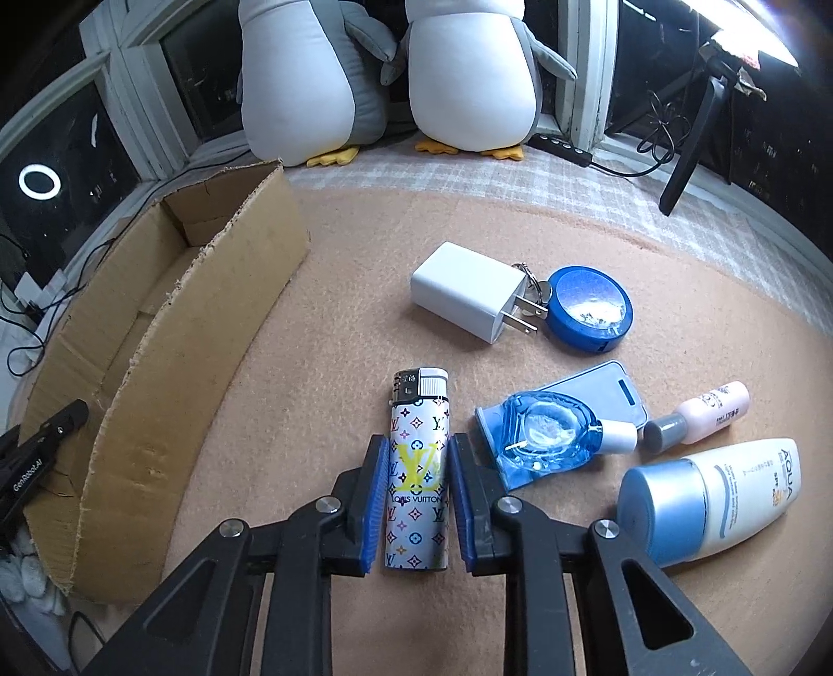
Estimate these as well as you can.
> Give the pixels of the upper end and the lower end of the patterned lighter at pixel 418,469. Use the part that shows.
419,367 and 417,570
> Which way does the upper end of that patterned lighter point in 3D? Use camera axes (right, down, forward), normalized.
[0.01, -0.88, 0.47]
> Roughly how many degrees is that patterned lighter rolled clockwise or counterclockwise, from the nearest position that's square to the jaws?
Clockwise by 1°.
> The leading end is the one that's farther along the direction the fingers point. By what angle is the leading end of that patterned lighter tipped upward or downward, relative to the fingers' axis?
Upward by 52°.
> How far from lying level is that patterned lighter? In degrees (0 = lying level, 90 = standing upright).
6°.
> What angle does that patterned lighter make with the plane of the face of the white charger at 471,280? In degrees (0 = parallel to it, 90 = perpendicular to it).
6°.
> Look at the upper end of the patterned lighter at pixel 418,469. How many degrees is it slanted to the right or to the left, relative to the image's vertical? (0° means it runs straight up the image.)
To the right by 1°.
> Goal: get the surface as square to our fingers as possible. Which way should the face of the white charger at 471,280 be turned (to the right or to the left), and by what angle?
Turn it to the right by 11°.
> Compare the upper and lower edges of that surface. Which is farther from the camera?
The upper edge.
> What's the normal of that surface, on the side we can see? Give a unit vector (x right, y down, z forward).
[-0.14, -0.55, -0.82]
